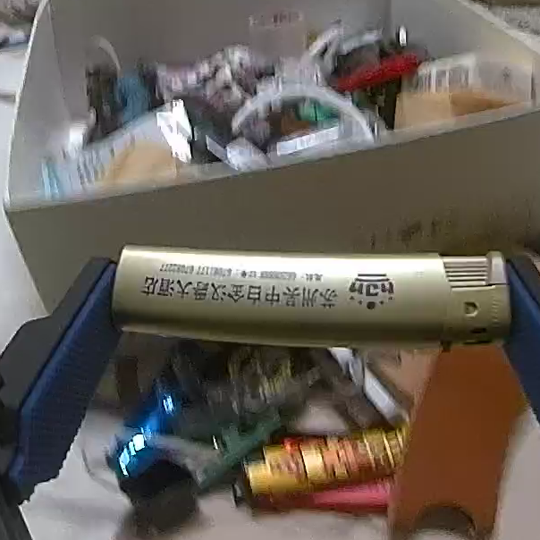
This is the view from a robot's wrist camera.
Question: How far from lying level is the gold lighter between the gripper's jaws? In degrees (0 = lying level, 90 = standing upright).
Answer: 3°

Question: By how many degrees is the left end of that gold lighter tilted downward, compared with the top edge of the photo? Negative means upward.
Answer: -2

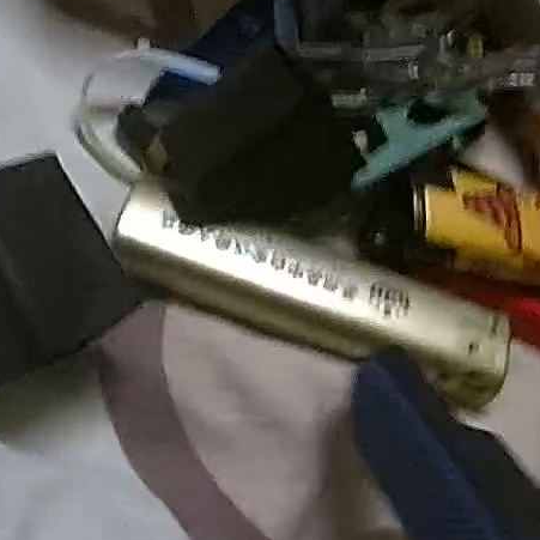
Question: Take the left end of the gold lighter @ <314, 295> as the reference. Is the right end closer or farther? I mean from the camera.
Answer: Farther

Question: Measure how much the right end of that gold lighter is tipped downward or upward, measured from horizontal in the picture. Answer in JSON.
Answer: {"direction": "down", "degrees": 18}

